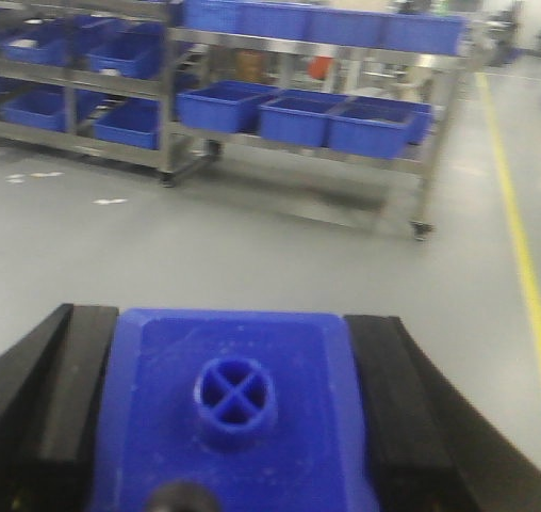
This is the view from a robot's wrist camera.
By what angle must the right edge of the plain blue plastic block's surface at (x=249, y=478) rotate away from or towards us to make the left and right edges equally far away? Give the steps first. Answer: Normal (right, down, forward): (0.11, -0.72, -0.68)
Result: Turn it 6 deg towards us
